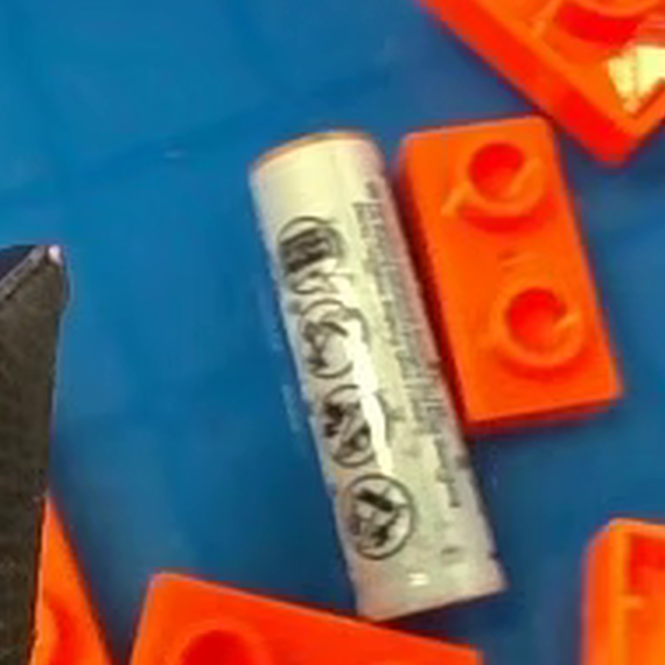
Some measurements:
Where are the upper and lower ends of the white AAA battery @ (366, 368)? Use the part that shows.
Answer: (303, 139) and (432, 608)
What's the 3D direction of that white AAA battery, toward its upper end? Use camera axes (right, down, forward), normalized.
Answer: x=-0.25, y=-0.95, z=0.19
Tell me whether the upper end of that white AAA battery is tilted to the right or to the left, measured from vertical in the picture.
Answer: left
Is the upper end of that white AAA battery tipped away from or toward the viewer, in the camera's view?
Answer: away
